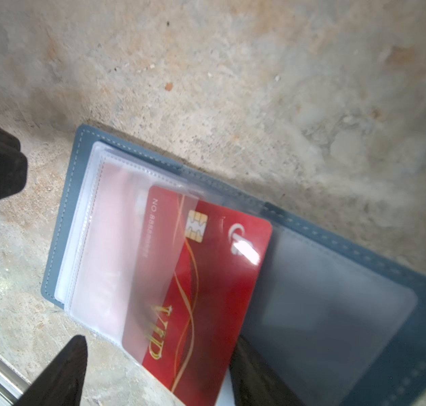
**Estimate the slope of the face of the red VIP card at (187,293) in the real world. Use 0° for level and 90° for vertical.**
18 degrees.

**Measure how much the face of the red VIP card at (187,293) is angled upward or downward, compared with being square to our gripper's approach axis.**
Up by 19 degrees.

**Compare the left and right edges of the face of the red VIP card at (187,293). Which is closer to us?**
Right.

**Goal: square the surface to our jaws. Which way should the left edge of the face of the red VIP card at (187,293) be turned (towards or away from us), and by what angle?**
Turn it towards us by 34 degrees.

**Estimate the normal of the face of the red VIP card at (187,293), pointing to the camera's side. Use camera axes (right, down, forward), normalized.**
x=-0.33, y=0.05, z=-0.94

